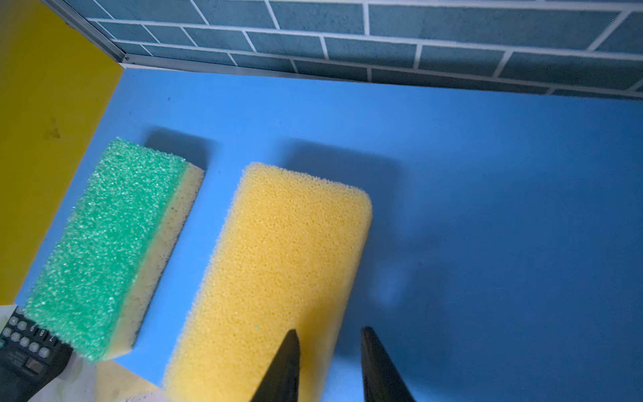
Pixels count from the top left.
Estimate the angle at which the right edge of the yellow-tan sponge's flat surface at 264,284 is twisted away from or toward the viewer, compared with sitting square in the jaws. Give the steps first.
Normal (right, down, forward): [-0.24, -0.29, -0.93]
Line between the fingertips: [1.00, 0.00, -0.01]
Result: 13 degrees toward the viewer

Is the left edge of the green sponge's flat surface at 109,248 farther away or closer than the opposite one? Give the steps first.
Normal (right, down, forward): [-0.25, -0.27, -0.93]
Result: Farther away

